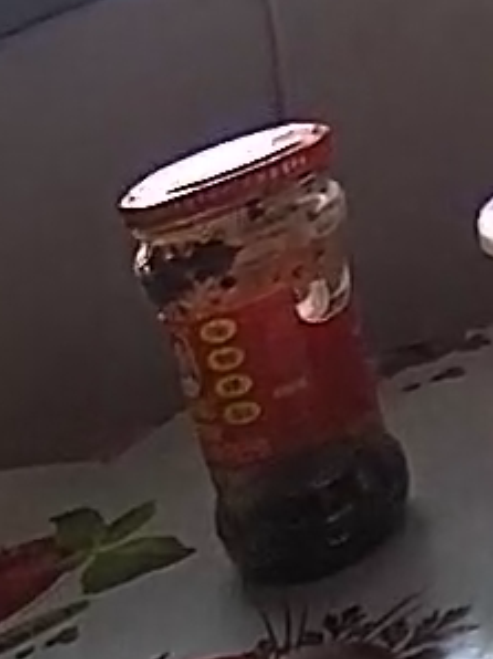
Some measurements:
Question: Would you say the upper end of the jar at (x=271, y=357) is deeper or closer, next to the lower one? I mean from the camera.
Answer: closer

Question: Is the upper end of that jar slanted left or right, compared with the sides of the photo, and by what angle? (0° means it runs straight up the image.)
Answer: left by 14°

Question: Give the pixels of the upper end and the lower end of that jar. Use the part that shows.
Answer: (x=222, y=143) and (x=332, y=570)

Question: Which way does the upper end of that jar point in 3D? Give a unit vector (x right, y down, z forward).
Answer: [-0.29, -0.92, -0.26]

